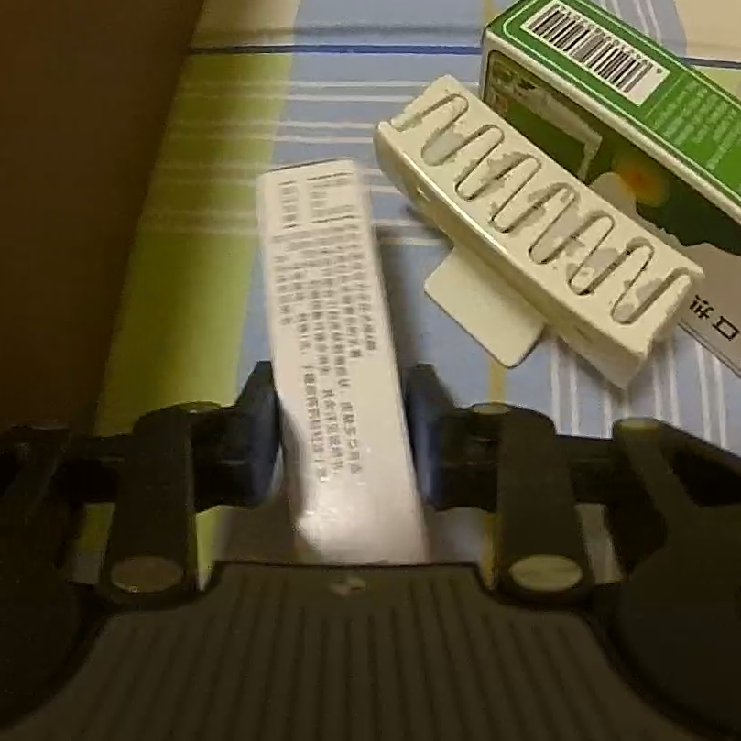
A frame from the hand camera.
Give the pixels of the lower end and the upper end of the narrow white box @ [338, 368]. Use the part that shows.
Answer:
[364, 571] and [313, 163]
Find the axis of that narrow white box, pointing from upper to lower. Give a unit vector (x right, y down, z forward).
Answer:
(0.14, 0.93, -0.33)
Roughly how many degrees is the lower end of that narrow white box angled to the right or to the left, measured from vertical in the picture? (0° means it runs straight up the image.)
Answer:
to the right by 7°
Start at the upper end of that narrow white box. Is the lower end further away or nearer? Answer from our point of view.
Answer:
nearer
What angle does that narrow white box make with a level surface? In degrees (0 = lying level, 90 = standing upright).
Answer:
4°
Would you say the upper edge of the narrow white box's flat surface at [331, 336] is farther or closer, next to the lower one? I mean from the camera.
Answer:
farther
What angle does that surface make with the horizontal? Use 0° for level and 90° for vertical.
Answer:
4°
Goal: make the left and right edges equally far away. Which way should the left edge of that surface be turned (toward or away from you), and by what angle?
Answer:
turn it toward me by 7°
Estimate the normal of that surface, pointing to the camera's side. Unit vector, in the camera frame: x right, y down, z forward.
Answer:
(-0.06, -0.33, -0.94)
